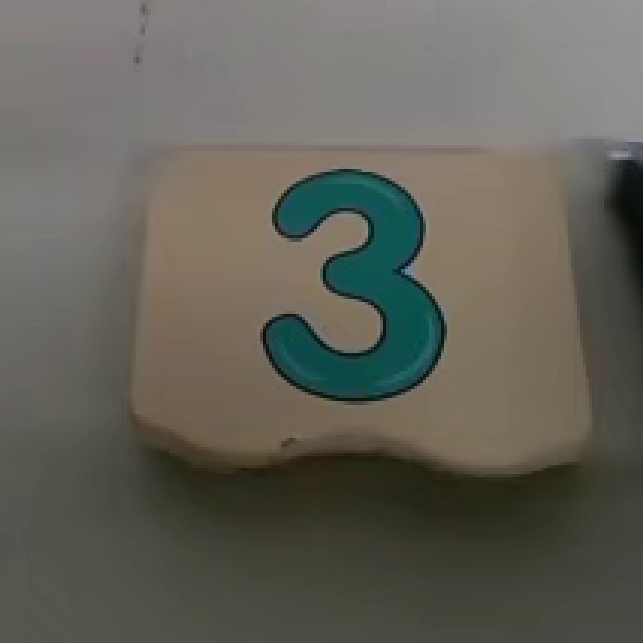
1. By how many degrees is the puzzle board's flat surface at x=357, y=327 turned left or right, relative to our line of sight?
right by 3°
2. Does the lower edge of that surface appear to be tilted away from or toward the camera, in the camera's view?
toward
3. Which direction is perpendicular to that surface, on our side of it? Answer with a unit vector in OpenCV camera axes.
x=0.02, y=-0.44, z=-0.90
